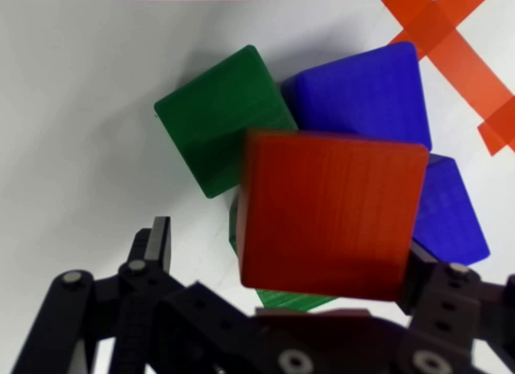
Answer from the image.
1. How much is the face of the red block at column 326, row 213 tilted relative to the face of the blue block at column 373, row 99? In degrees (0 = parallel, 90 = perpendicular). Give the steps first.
Normal (right, down, forward): x=0.07, y=0.23, z=-0.97
Other normal: x=0.09, y=0.21, z=-0.97
Result: 1 degree
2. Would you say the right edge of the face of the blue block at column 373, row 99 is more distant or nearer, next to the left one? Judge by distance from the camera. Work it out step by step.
Normal (right, down, forward): x=0.09, y=0.21, z=-0.97
Result: More distant
